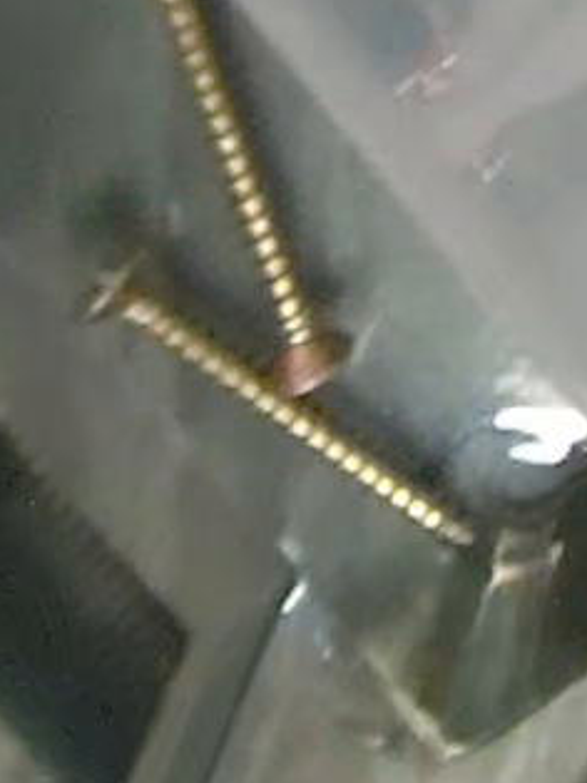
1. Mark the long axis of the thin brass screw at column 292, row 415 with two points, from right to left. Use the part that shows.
column 477, row 548 and column 100, row 277
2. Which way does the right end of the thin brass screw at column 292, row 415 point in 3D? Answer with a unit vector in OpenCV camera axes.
(0.79, 0.58, 0.19)
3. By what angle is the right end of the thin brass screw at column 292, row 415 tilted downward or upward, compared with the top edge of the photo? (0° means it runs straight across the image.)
36° downward
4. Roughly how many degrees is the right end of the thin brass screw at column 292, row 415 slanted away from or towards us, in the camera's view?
12° away from us
